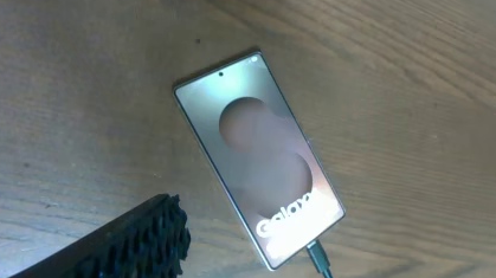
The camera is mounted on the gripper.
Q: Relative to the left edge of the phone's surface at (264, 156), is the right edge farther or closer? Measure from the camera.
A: farther
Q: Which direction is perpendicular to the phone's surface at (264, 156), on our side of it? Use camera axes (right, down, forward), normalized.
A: [0.21, -0.04, -0.98]
